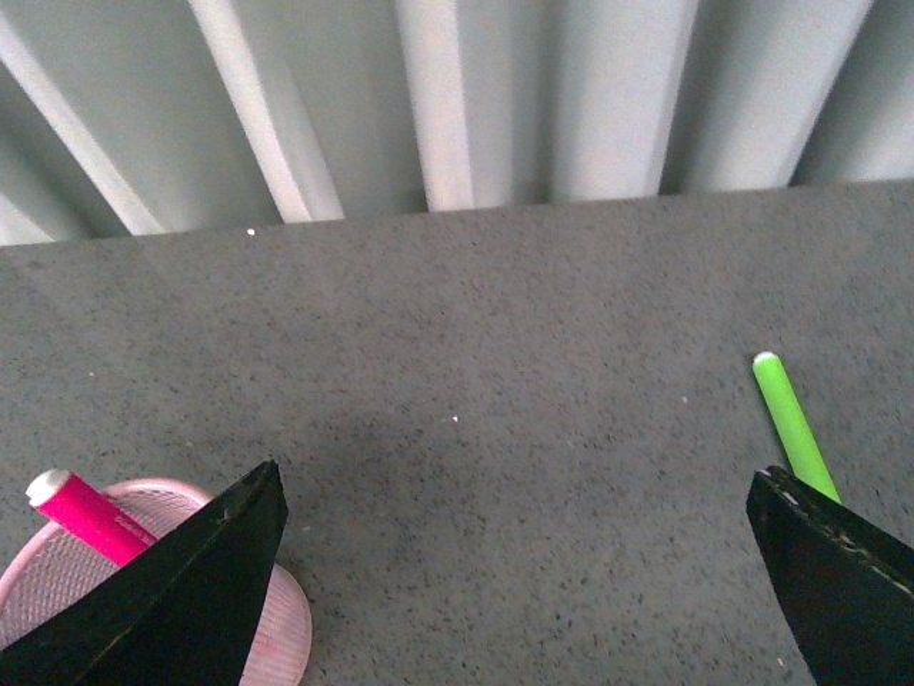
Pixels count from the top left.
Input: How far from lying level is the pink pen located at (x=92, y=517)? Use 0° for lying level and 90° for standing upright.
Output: 52 degrees.
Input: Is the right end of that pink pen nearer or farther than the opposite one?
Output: Farther.
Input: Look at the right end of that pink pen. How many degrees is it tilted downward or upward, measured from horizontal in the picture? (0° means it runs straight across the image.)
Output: 33 degrees down.
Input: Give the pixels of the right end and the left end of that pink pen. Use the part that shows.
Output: (x=146, y=553) and (x=34, y=479)
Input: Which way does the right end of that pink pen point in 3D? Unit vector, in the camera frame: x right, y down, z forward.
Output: [0.60, 0.69, 0.40]
